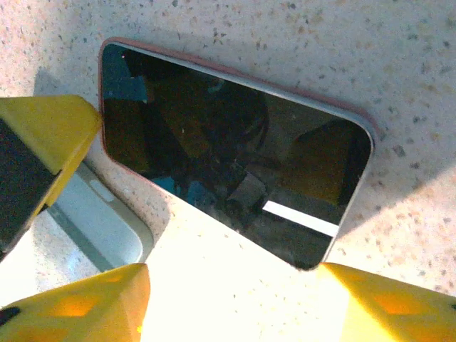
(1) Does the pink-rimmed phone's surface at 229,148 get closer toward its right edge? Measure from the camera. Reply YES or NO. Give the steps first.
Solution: Normal (right, down, forward): (-0.49, 0.31, -0.81)
Result: YES
